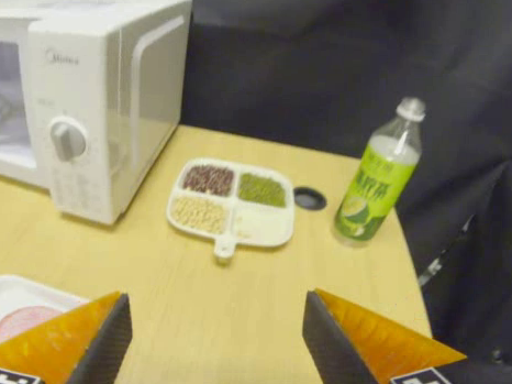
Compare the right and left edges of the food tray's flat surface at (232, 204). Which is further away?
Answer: Right
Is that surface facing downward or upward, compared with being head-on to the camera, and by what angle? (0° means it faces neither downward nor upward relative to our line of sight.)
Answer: Up by 48°
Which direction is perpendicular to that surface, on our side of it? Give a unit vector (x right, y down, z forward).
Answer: x=0.19, y=-0.76, z=-0.62
